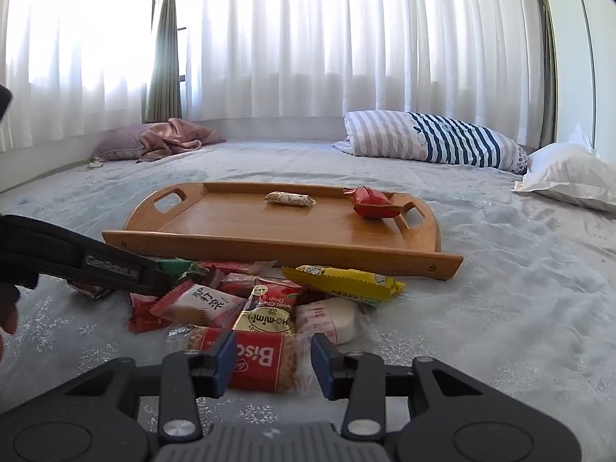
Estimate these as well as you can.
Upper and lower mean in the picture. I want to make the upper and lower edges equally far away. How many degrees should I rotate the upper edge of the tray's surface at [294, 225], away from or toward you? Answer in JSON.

{"turn": "toward", "degrees": 71}

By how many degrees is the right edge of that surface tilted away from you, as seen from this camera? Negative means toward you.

3

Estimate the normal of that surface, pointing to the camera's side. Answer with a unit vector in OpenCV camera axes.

x=0.03, y=-0.94, z=-0.34

